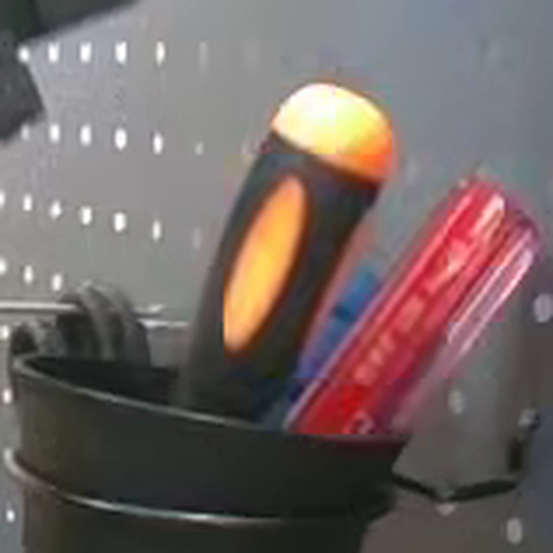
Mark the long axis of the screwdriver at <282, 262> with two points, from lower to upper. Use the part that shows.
<218, 420> and <350, 91>

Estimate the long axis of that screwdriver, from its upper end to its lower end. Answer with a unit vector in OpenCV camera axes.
(-0.37, 0.90, 0.21)

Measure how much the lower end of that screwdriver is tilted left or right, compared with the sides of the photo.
Left by 22°.

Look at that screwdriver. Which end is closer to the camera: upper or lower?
The upper end.

